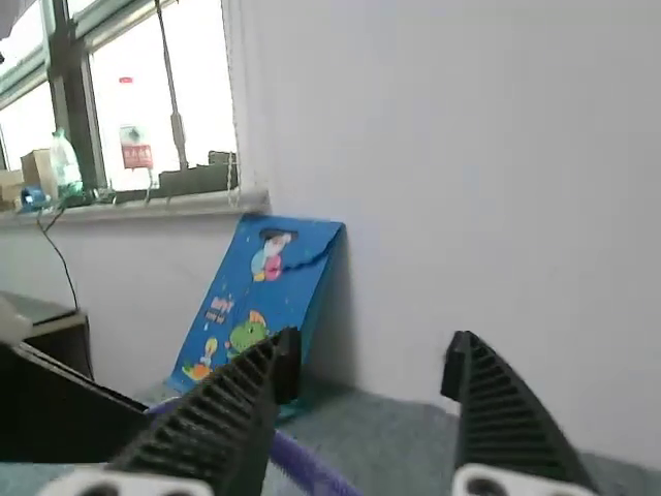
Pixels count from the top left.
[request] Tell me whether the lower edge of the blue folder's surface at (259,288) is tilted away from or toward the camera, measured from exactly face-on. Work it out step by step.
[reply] Normal (right, down, forward): (-0.57, -0.39, -0.73)
Result: Toward the camera
